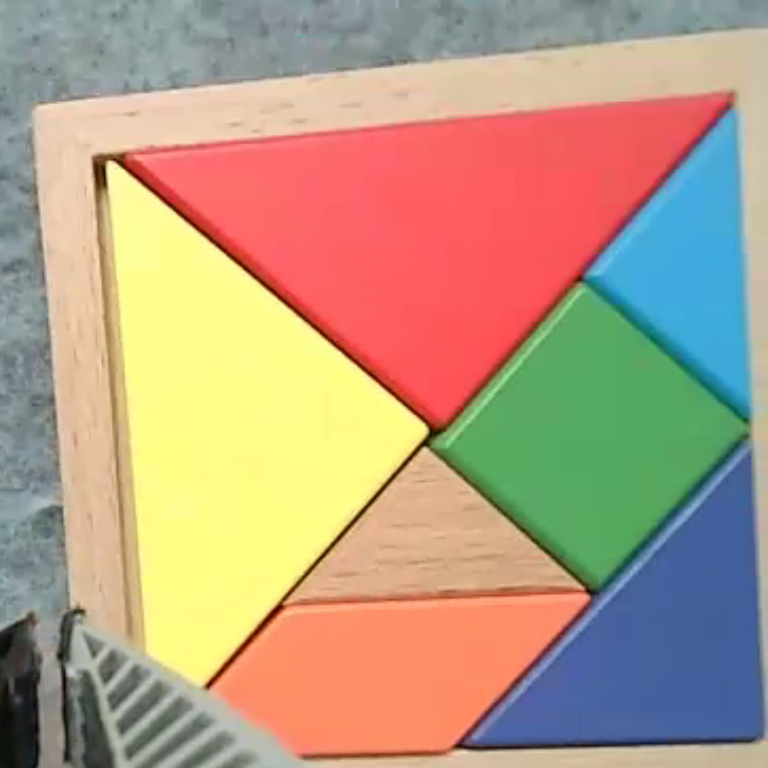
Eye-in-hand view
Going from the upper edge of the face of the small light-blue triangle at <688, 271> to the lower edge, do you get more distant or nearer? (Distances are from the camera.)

Nearer.

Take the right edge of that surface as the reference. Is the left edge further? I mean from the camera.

No.

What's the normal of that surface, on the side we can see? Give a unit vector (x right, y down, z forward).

[0.21, -0.10, -0.97]

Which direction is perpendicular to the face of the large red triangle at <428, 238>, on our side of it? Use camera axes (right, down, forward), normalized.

[0.20, -0.11, -0.97]

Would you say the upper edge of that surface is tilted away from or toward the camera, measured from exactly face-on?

Away from the camera.

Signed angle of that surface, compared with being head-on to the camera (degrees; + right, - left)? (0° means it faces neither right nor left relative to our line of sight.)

14

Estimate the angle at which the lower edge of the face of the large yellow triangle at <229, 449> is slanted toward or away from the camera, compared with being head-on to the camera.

2 deg toward the camera.

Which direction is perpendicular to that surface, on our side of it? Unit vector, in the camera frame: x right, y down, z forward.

[0.17, -0.10, -0.98]

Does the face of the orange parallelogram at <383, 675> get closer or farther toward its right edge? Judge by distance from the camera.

Farther.

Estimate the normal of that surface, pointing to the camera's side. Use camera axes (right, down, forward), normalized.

[0.21, -0.08, -0.98]

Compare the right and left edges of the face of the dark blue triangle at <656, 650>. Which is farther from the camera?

The right edge.

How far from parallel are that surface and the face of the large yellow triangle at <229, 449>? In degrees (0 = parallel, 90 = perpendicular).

3 deg.

